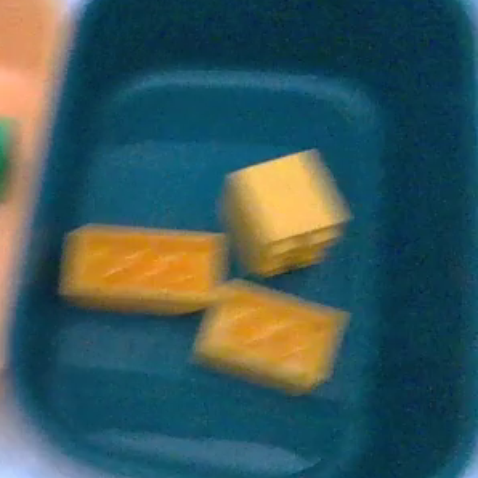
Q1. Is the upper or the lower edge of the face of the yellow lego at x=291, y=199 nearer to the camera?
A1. The lower edge.

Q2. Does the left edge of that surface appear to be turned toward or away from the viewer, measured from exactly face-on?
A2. Toward the viewer.

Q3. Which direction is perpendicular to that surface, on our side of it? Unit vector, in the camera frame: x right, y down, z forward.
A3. [0.15, -0.48, -0.86]

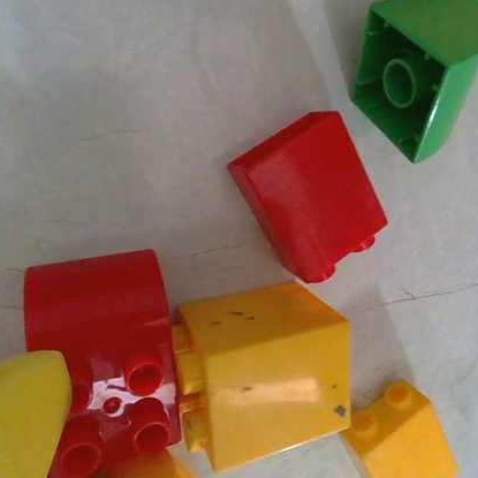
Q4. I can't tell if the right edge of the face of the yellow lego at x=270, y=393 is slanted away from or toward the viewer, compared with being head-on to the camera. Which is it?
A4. Away from the viewer.

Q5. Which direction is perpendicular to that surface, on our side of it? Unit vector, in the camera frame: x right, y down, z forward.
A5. [0.32, 0.24, -0.92]

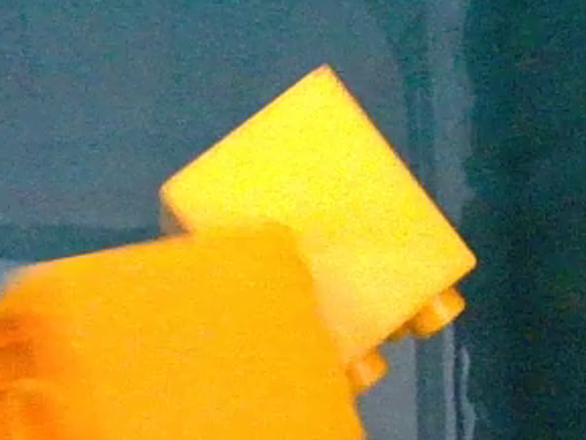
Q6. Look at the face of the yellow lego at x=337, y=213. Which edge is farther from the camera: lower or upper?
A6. The upper edge.

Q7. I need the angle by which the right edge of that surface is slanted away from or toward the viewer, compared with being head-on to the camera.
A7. Away from the viewer by 12°.

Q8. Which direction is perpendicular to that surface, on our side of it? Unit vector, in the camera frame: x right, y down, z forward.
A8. [0.15, -0.19, -0.97]

